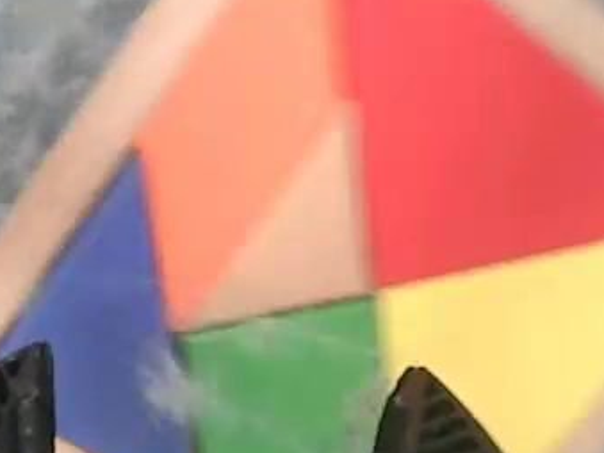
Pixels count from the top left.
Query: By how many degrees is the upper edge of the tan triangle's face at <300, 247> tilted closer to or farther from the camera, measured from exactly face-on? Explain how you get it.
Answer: Normal (right, down, forward): [0.26, 0.24, -0.94]
Result: Closer to the camera by 16°.
